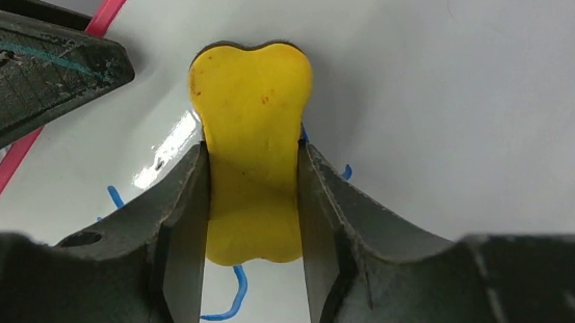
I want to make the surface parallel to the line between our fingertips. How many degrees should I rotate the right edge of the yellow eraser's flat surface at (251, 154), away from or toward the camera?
turn it 3° toward the camera

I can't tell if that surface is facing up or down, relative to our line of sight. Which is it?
down

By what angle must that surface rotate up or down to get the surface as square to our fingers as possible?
turn it 43° down

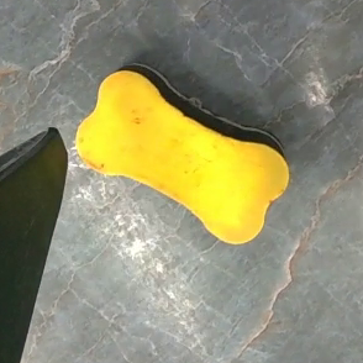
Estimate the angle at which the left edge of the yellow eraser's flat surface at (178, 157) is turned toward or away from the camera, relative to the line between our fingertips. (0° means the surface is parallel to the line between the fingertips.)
3° away

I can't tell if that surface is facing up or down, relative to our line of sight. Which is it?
down

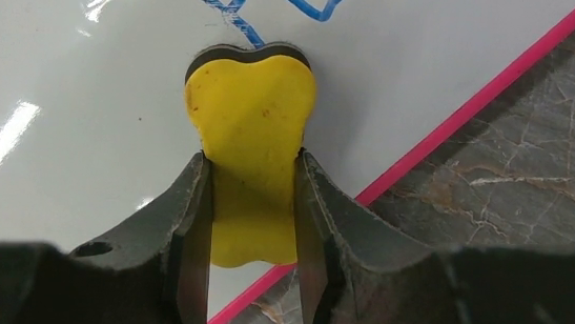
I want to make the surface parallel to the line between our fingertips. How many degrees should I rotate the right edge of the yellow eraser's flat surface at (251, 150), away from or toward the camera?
turn it 4° toward the camera

